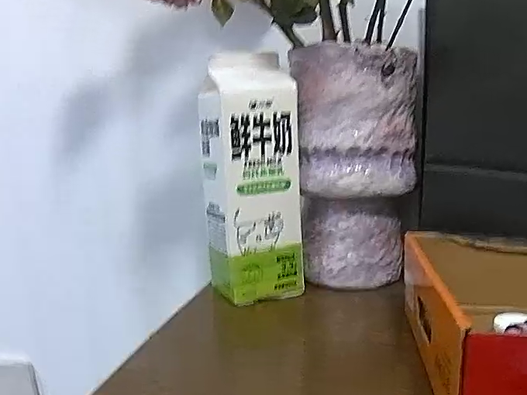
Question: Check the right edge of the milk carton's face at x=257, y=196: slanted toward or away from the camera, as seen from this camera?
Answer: Away.

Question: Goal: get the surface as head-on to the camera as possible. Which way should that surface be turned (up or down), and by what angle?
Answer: Turn it 6° up.

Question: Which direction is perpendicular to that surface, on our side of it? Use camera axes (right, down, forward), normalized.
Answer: (0.36, 0.10, -0.93)

